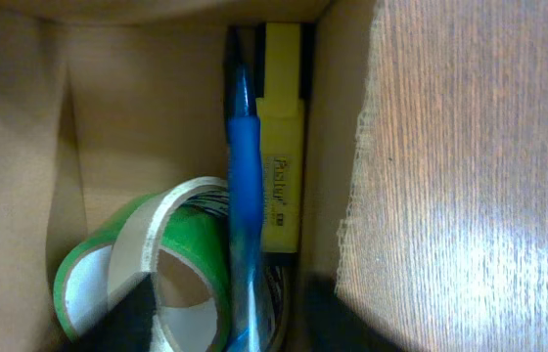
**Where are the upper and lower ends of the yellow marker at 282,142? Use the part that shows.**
283,23 and 280,253

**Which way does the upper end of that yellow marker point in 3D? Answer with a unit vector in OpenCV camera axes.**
x=0.01, y=-0.98, z=-0.17

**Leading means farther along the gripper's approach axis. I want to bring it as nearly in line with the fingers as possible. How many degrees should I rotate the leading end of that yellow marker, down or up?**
Turn it down by 74°.

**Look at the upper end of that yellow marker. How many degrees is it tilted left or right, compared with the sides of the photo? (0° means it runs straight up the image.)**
Right by 1°.

